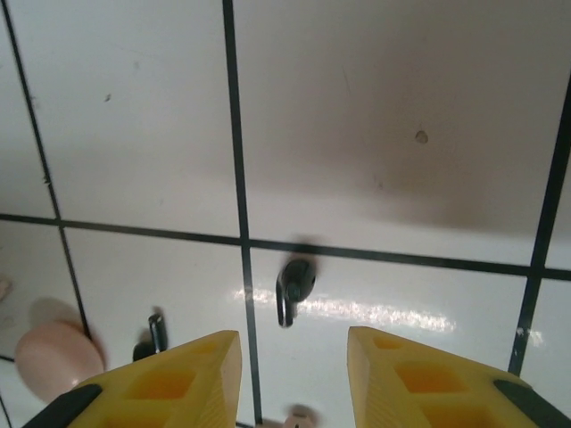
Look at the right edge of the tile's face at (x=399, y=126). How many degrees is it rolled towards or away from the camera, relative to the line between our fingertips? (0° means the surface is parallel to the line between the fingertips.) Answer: 18° towards.
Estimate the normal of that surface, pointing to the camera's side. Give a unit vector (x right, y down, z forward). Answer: [-0.32, 0.30, -0.90]
